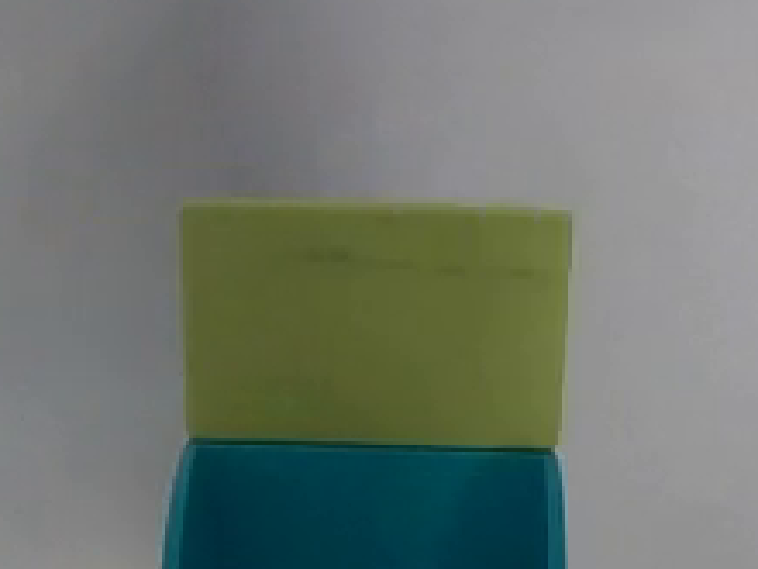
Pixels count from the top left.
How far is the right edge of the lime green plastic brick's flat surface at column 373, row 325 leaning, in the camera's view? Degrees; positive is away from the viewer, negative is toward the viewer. -1
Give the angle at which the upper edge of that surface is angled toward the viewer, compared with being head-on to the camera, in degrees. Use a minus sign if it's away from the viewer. 5
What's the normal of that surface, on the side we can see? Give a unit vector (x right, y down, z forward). [-0.02, 0.06, -1.00]
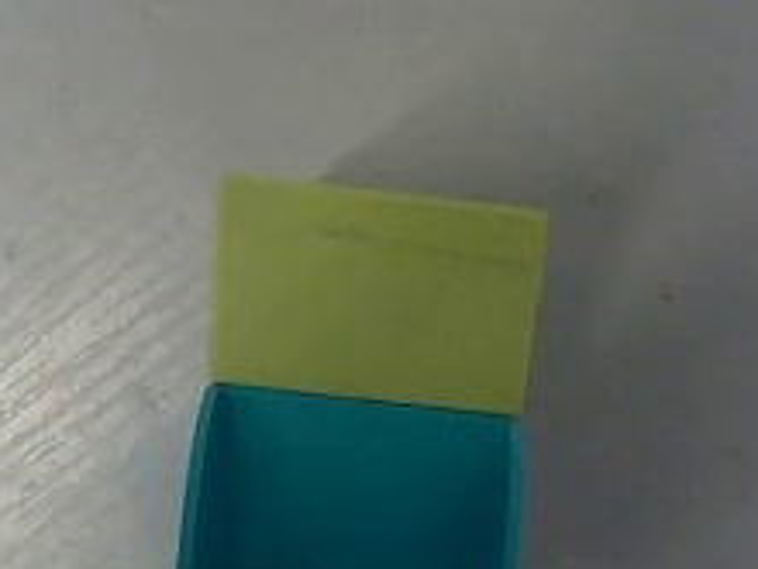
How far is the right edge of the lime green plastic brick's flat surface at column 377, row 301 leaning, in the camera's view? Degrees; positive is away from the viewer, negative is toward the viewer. 3
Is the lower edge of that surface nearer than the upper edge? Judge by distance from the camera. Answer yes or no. Yes
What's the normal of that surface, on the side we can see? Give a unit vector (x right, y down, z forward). [0.05, -0.18, -0.98]
